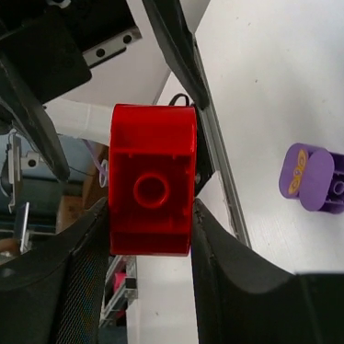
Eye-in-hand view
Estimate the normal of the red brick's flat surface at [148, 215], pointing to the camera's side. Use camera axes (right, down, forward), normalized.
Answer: [0.04, 0.21, -0.98]
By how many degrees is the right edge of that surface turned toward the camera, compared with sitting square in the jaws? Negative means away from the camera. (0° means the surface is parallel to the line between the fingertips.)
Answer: -2
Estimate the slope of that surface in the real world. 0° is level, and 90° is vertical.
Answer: 74°
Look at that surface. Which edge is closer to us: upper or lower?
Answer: upper
